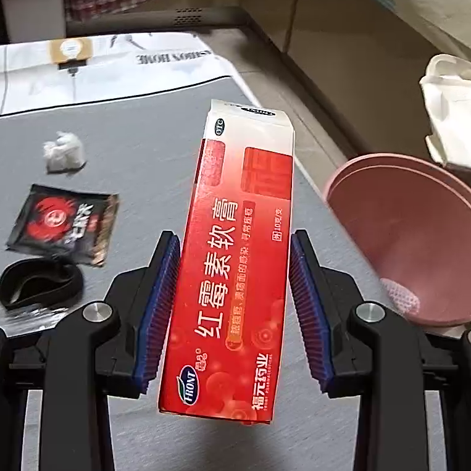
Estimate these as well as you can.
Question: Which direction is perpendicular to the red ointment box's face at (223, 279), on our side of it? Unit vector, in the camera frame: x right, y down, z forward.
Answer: [0.17, -0.33, -0.93]

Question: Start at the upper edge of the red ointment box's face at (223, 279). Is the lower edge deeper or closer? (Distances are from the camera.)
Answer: closer

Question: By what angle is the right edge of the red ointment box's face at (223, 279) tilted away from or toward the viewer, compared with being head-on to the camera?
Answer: 9° away from the viewer

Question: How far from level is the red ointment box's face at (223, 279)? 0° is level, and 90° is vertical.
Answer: 17°

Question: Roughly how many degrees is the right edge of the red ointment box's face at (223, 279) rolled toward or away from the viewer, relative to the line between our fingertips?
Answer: 9° away from the viewer

